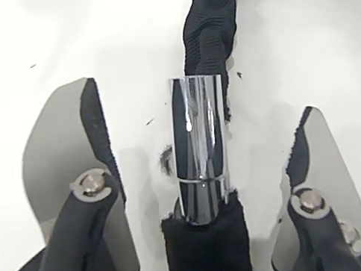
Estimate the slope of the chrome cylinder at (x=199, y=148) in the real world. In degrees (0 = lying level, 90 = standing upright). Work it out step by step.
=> Ends: upper (x=193, y=75); lower (x=205, y=224)
Axis, lower to upper (right, down, forward): (-0.07, -1.00, 0.06)
Up: (-0.22, -0.38, -0.90)
Result: 20 deg
